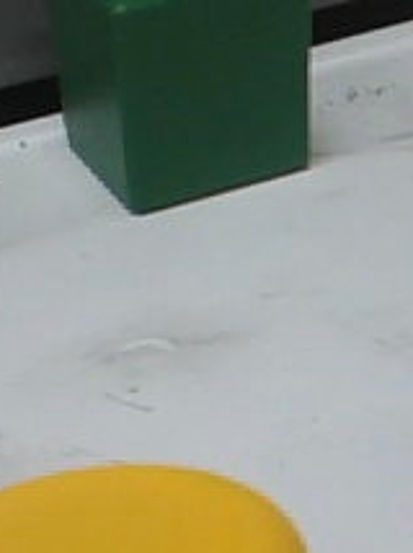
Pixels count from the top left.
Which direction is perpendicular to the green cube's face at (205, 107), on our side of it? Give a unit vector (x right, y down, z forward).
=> (0.38, 0.46, -0.81)
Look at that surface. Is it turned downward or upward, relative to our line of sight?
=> down
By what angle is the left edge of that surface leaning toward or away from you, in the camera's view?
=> 24° toward
